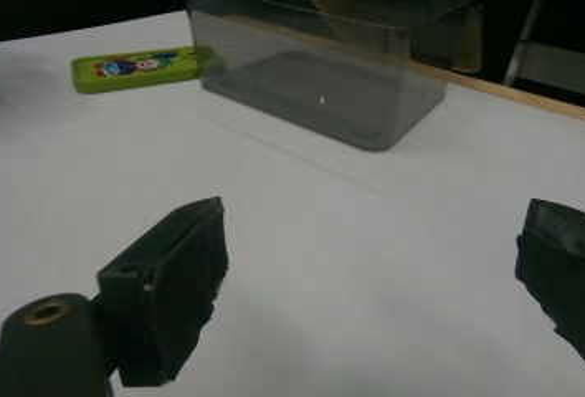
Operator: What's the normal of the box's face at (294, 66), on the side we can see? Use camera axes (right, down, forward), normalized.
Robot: [-0.63, 0.49, -0.61]
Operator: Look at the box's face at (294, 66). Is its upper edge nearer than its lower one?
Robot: Yes.
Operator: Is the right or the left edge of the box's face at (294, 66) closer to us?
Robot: The right edge.
